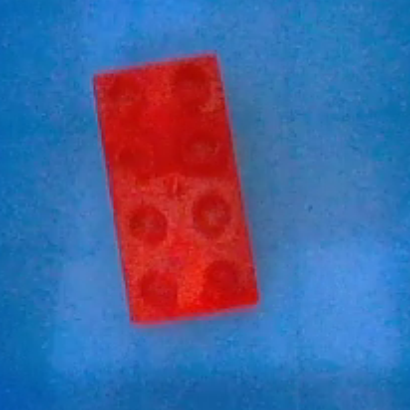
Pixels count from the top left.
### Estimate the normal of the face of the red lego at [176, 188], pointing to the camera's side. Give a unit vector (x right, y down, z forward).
(-0.03, -0.13, -0.99)

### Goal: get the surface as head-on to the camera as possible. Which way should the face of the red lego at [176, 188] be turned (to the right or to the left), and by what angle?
turn it right by 4 degrees

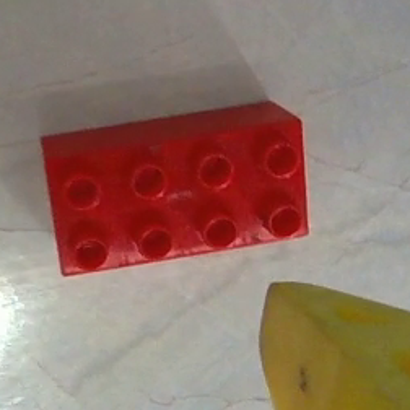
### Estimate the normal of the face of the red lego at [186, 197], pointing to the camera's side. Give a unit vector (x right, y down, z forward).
(0.26, 0.33, -0.91)

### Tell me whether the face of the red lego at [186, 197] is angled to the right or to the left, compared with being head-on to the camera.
right

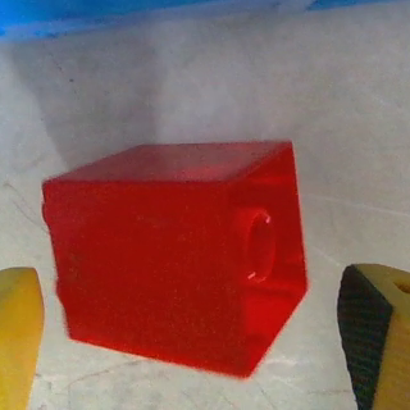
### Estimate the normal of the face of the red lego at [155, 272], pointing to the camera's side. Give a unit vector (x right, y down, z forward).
(-0.35, 0.28, -0.89)

